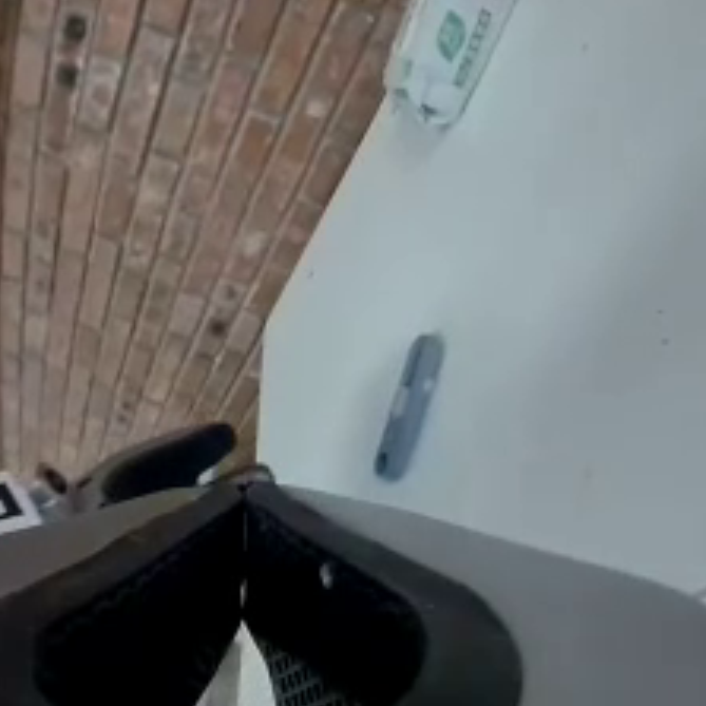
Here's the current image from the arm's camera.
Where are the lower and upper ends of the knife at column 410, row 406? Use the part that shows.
column 385, row 480 and column 433, row 333
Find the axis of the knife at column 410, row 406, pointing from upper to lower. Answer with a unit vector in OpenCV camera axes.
(-0.30, 0.95, 0.04)
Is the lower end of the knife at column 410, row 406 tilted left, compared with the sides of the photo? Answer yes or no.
yes
